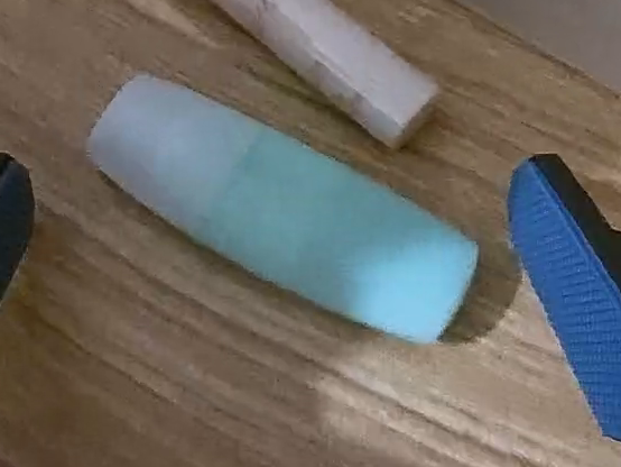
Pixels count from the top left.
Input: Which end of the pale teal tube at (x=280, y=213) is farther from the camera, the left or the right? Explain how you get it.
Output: Ends: left (x=104, y=110); right (x=459, y=305)
Axis, right to left (right, down, forward): [-0.87, -0.48, 0.10]
Result: Left
